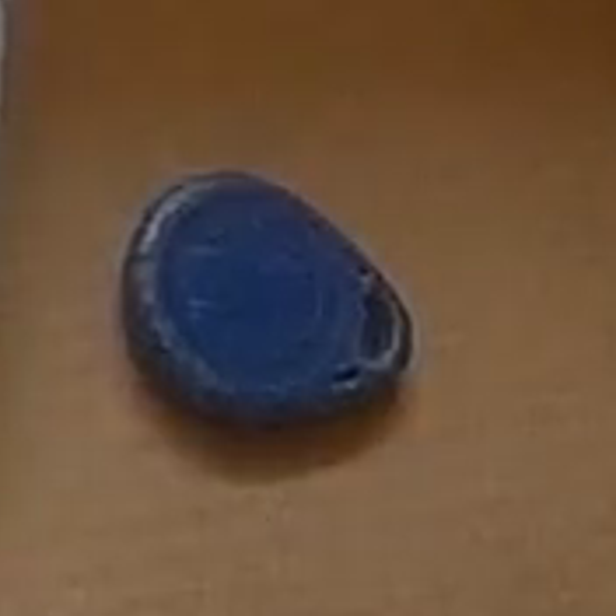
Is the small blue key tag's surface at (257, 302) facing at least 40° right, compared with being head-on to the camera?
no
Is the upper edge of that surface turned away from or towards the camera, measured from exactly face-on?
away
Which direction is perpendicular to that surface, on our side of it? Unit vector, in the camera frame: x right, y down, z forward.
[0.46, -0.39, -0.80]
